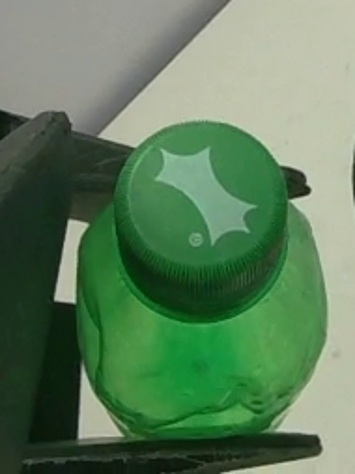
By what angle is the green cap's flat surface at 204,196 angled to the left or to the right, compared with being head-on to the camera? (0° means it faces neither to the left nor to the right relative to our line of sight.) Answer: 0 degrees
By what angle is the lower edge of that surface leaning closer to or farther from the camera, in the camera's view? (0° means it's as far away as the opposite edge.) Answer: closer to the camera by 14 degrees
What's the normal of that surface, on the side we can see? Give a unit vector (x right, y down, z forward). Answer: x=-0.04, y=-0.19, z=-0.98
